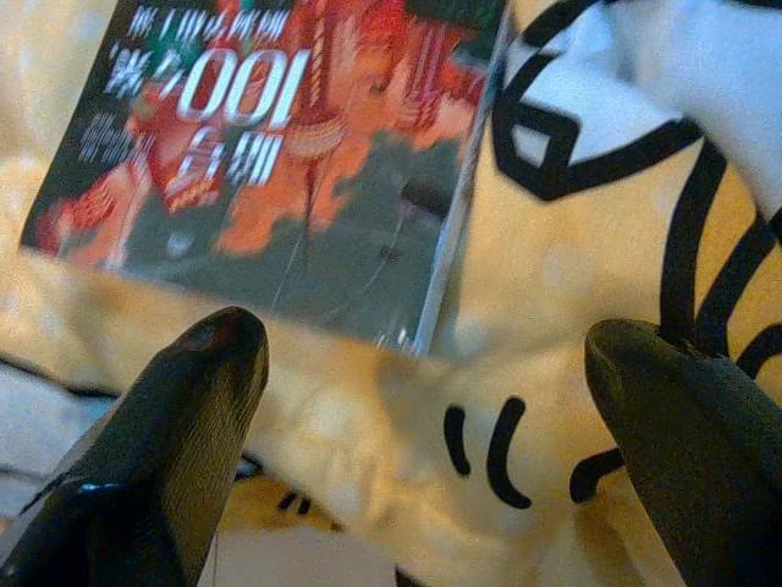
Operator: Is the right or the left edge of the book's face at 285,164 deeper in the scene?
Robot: Left.
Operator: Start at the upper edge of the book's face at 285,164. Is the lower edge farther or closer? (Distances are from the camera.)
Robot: Closer.
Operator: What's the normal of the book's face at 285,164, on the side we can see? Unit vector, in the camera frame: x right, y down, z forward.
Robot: (-0.32, -0.17, -0.93)
